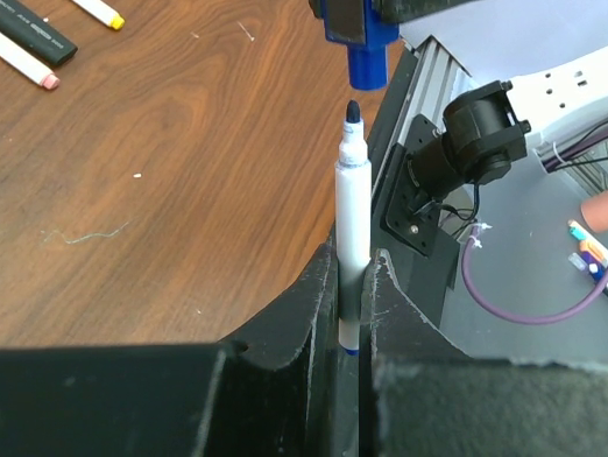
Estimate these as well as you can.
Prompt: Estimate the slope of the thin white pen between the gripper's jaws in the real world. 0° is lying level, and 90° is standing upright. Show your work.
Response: Ends: upper (x=356, y=100); lower (x=349, y=354)
Axis, lower to upper (right, down, forward): [-0.03, -0.86, -0.52]
Up: [0.51, -0.36, -0.78]
Result: 44°

